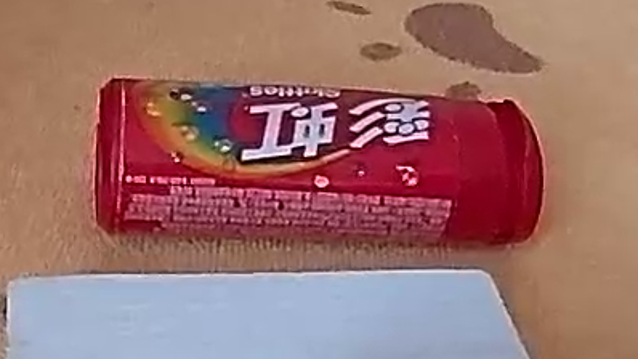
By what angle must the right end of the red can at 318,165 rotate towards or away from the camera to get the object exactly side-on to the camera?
turn it towards the camera by 15 degrees
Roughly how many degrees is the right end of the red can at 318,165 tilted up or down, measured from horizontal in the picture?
down by 3 degrees
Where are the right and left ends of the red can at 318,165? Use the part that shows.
542,181 and 94,155
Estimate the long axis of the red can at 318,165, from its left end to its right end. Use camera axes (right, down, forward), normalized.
[0.97, 0.05, 0.25]
